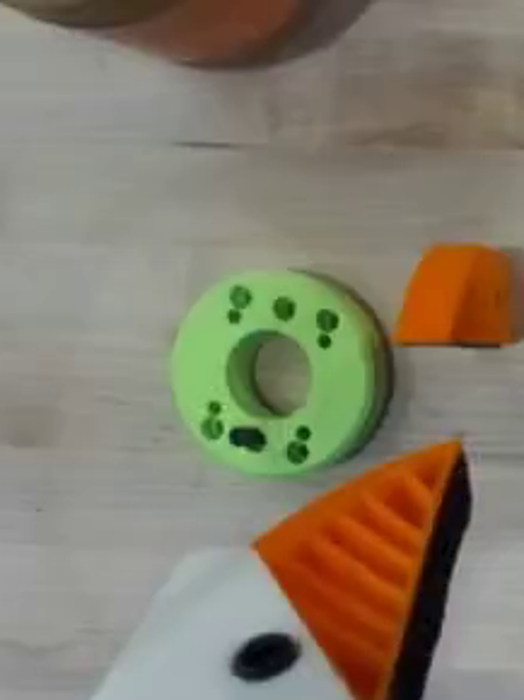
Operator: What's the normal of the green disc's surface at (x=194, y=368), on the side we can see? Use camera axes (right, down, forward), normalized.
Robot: x=-0.47, y=0.00, z=-0.88
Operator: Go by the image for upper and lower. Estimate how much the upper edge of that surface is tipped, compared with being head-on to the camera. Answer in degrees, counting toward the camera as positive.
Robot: 1
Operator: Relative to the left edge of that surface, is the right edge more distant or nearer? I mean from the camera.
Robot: Nearer
